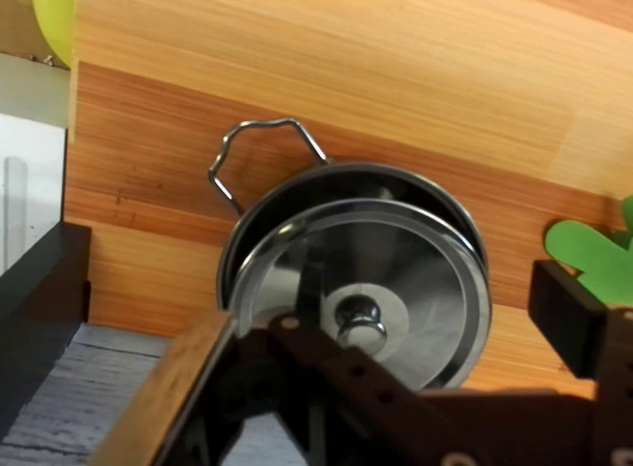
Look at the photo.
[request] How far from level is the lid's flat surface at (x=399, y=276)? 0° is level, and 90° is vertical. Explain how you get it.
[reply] Normal (right, down, forward): (-0.02, 0.33, -0.95)
Up: (0.00, 0.41, -0.91)
Result: 5 degrees
